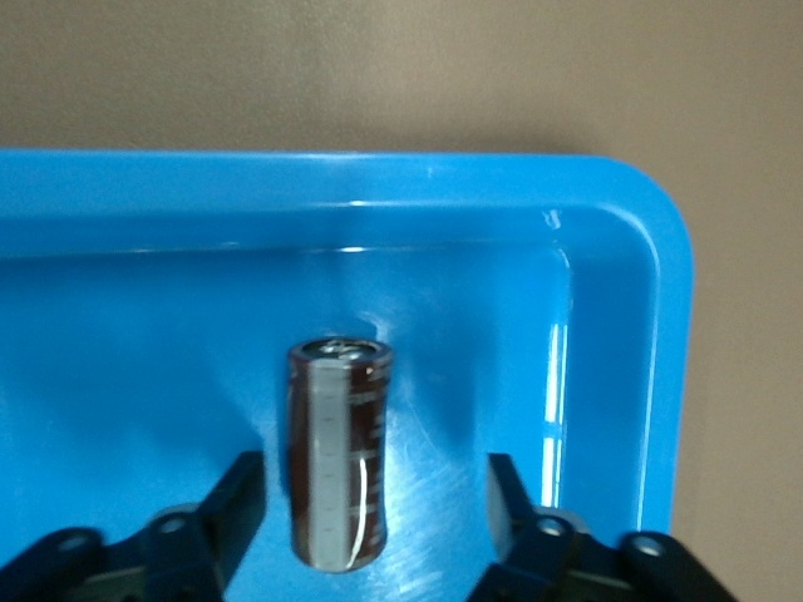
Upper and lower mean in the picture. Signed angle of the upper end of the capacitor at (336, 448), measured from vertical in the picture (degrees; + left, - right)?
0
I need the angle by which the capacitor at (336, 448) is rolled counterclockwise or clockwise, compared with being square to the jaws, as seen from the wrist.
3 degrees clockwise
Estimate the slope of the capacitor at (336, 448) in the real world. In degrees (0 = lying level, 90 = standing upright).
1 degree
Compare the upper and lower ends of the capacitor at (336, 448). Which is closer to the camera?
Upper
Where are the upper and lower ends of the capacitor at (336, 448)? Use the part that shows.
(336, 336) and (337, 573)
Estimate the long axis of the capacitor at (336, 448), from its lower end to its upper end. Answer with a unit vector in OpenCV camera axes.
(0.02, -0.99, -0.16)
